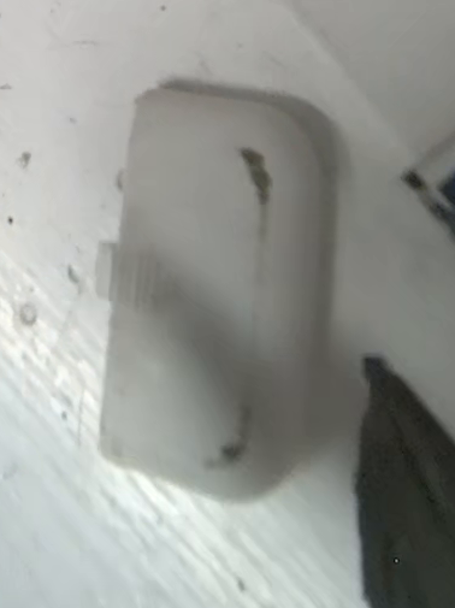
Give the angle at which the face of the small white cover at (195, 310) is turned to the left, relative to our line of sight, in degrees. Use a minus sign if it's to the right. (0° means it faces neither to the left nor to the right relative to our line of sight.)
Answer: 17
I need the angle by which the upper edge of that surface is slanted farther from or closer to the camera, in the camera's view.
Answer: Closer by 13 deg
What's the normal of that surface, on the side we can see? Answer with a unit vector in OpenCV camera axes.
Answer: x=-0.25, y=0.21, z=-0.95
